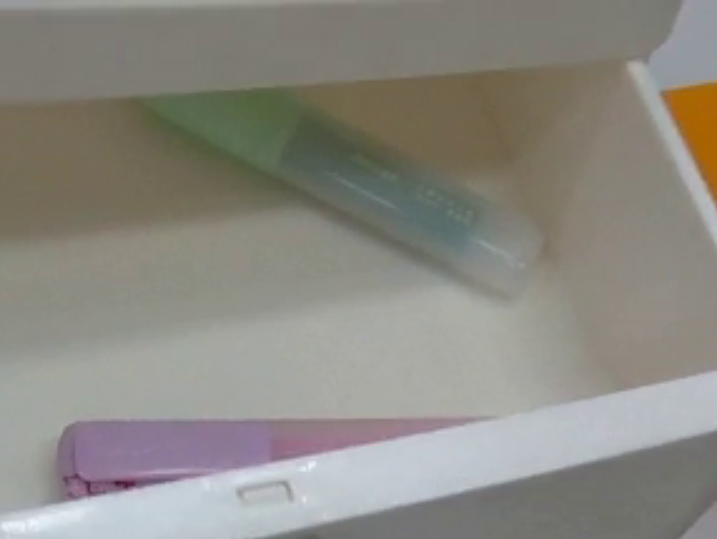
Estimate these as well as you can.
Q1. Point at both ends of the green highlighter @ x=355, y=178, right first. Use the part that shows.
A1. x=532, y=266 and x=153, y=78

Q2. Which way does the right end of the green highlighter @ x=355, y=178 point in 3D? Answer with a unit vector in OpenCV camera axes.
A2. (0.91, 0.40, -0.09)

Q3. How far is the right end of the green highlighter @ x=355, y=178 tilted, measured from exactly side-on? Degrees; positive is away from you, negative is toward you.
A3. -7

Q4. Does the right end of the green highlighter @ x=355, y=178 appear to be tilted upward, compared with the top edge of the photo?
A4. No

